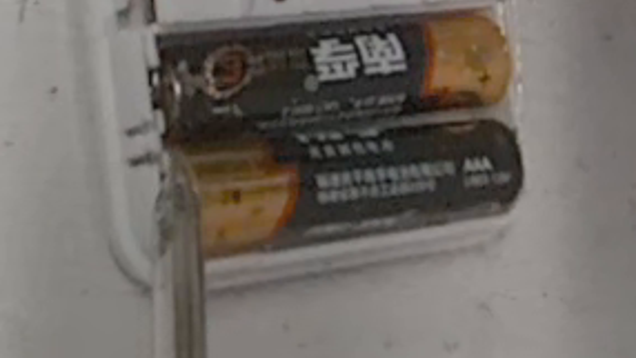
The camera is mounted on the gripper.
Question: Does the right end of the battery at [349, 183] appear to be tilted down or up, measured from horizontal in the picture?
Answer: up

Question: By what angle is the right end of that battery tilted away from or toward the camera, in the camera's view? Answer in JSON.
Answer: {"direction": "away", "degrees": 29}

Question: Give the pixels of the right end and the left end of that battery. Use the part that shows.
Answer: [520, 156] and [182, 209]

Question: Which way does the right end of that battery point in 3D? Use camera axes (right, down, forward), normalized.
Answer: [0.87, -0.14, 0.47]

